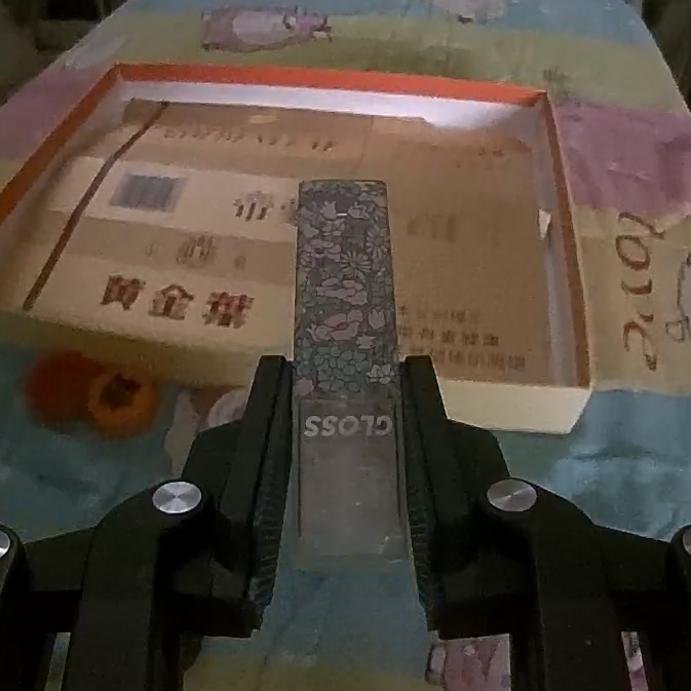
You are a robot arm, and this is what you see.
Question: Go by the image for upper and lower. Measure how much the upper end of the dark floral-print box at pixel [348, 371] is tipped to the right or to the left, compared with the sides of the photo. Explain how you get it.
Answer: Ends: upper [345, 179]; lower [351, 561]
Result: 1° left

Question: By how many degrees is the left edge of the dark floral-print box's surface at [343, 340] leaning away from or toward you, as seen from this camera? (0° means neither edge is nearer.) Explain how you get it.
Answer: Normal (right, down, forward): x=-0.04, y=-0.41, z=-0.91
Result: 3° away

